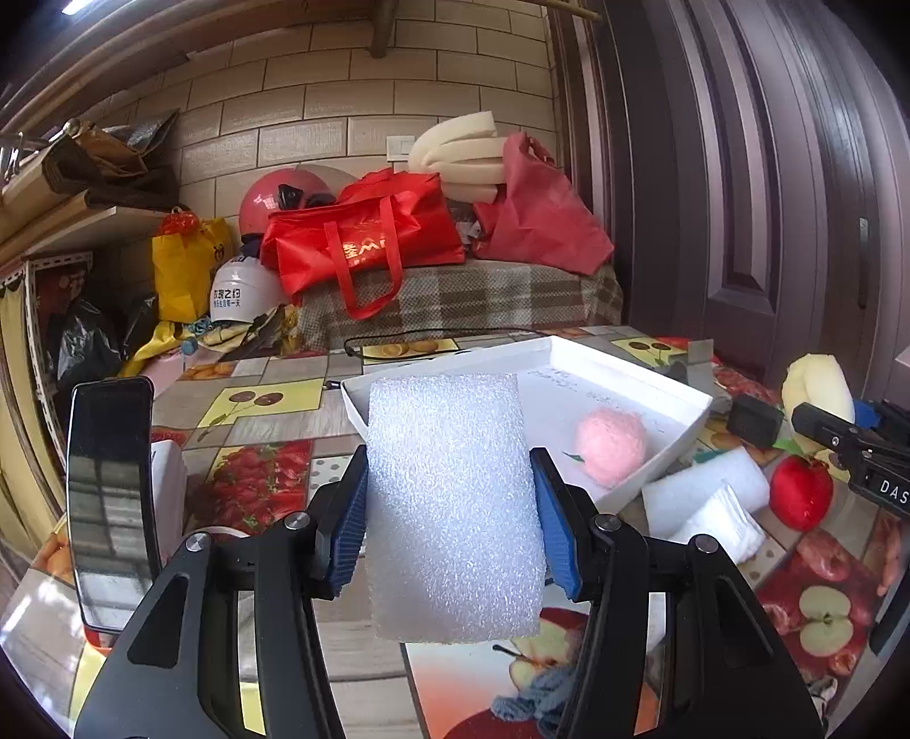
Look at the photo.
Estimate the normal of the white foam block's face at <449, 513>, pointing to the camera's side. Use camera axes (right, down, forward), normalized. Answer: (0.02, -0.58, -0.81)
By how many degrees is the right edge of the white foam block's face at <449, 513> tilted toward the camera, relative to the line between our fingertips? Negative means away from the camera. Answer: 0
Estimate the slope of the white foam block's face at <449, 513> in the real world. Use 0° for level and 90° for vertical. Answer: 33 degrees.
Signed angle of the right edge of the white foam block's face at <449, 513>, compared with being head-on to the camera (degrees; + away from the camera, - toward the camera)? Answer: 0
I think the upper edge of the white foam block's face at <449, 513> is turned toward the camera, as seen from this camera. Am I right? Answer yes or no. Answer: No.
